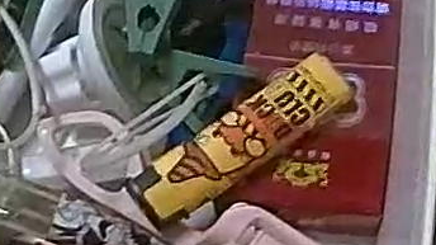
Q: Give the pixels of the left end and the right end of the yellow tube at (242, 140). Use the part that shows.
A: (143, 206) and (338, 69)
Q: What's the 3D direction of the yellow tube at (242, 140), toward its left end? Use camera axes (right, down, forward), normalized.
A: [-0.80, 0.56, -0.24]
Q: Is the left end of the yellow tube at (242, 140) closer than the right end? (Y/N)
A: Y
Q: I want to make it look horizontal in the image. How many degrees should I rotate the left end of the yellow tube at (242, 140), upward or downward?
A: turn it 35° upward
